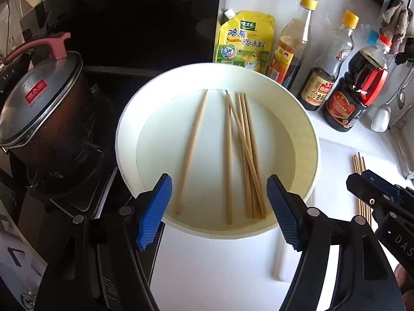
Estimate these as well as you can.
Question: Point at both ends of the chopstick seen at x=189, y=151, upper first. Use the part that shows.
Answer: x=206, y=89 and x=175, y=214

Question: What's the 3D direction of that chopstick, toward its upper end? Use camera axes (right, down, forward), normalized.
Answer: x=0.17, y=-0.87, z=0.46

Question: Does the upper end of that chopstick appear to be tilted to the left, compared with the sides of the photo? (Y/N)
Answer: N

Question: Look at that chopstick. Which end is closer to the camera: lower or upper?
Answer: lower

